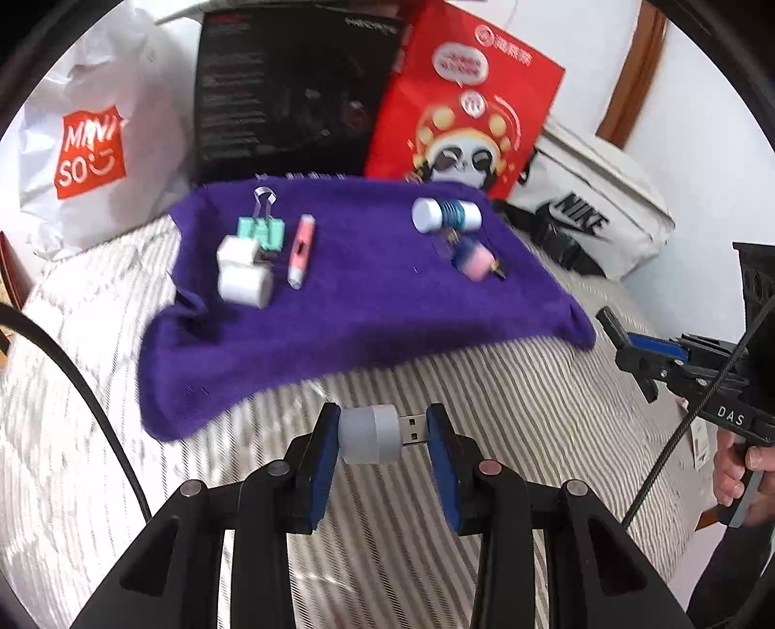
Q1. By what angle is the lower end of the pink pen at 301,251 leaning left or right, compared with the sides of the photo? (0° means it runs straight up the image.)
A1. Left by 12°

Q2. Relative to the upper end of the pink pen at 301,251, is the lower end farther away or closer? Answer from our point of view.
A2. Closer

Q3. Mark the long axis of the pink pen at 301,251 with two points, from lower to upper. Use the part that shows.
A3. 293,289 and 309,214

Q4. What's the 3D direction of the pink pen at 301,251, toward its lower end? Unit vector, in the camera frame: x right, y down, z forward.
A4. x=0.06, y=0.80, z=-0.60

